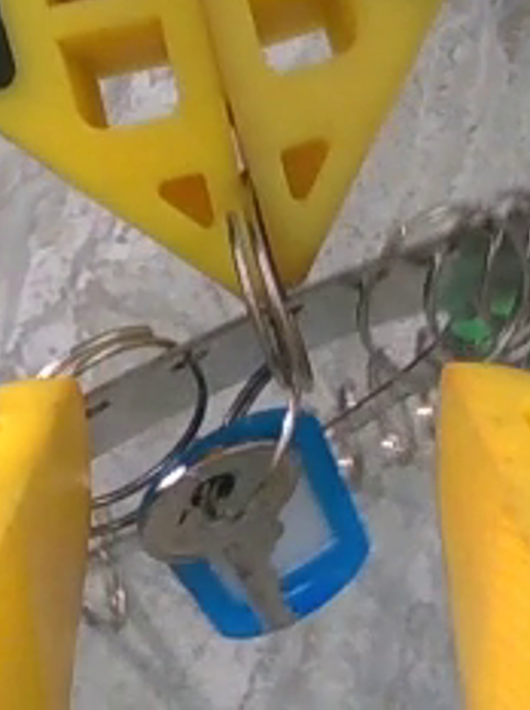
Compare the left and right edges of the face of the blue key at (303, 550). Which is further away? the right edge
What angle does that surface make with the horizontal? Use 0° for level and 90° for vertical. 57 degrees
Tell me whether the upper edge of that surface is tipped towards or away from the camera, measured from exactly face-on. towards the camera
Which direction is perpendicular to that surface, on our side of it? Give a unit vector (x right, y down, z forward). x=0.31, y=0.60, z=-0.74
